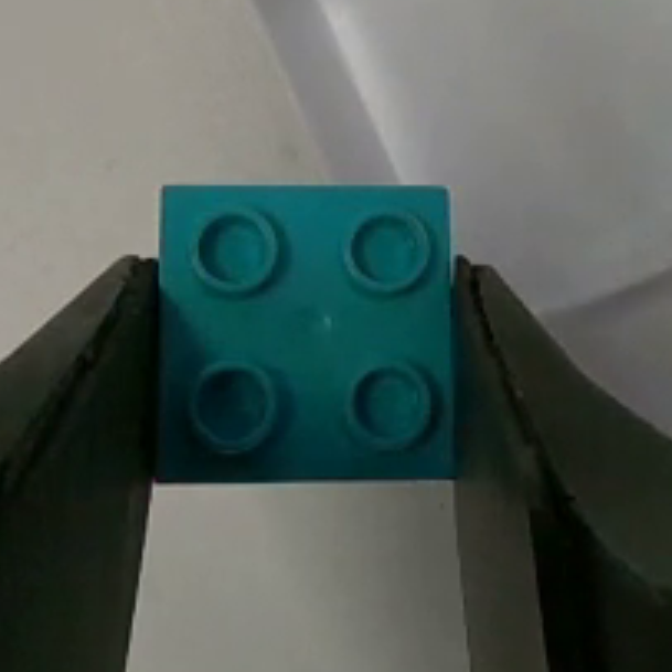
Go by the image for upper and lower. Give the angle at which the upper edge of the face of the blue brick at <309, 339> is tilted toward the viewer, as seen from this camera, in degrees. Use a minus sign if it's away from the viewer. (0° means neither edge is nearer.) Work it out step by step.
Normal (right, down, forward): (0.08, -0.10, -0.99)
Result: -6

